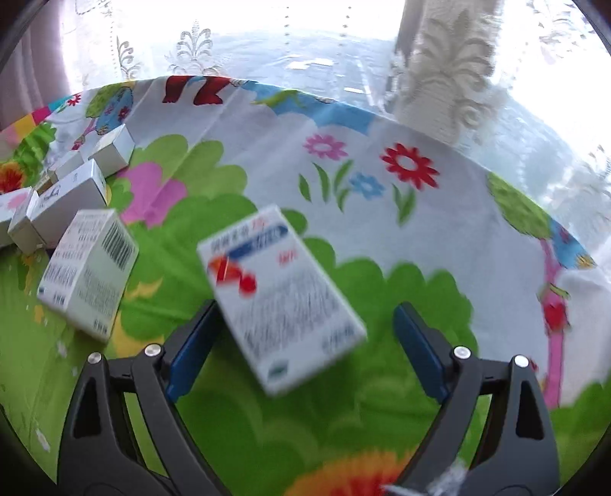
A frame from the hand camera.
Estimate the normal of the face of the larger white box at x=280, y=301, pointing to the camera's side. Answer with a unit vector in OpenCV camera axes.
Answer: (0.01, -0.45, -0.89)
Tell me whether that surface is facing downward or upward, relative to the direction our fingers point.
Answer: Up
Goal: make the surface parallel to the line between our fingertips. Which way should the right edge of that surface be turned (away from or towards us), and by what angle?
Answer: Turn it 1° towards us
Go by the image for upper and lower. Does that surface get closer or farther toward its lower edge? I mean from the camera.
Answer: Closer
